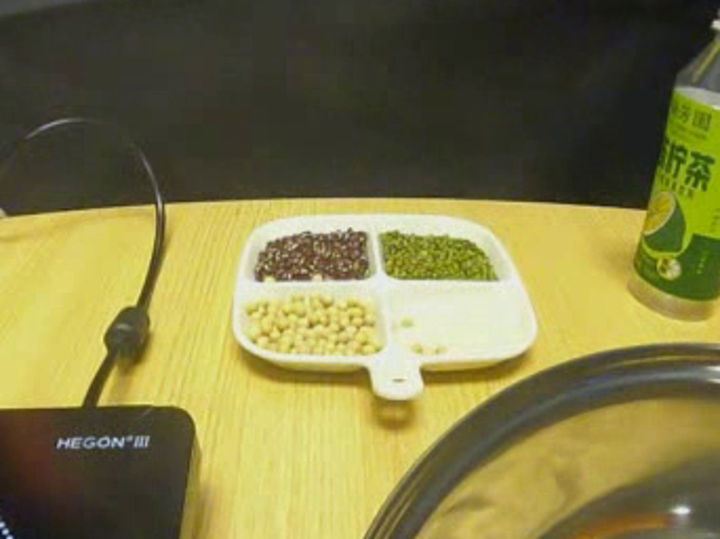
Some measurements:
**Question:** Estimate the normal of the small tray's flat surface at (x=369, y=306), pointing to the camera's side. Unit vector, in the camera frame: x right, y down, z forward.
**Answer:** [0.01, -0.85, -0.53]

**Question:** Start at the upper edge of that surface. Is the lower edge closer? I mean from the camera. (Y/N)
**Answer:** Y

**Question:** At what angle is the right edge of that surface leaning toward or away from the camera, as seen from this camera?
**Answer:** 2 deg away

